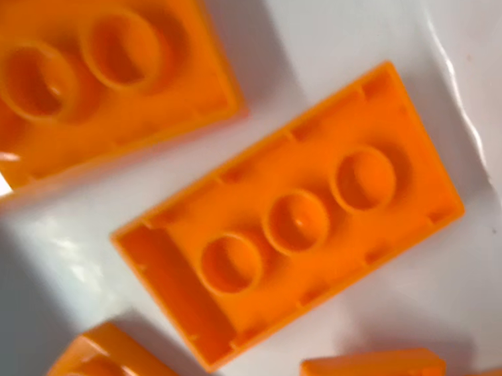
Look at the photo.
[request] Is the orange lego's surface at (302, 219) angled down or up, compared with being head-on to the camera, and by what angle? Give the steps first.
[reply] Normal (right, down, forward): x=-0.24, y=0.02, z=-0.97
Result: 4 degrees down.
